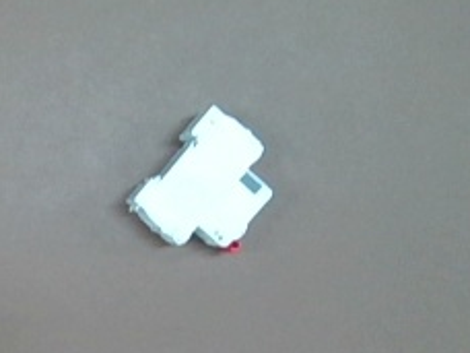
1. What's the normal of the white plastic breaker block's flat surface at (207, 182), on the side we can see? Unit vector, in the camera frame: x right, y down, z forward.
[0.27, -0.05, -0.96]
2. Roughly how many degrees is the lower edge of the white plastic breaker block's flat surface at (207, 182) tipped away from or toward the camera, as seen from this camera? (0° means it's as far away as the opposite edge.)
2° toward the camera.
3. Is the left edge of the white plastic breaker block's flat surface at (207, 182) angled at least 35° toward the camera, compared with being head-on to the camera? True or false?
False.
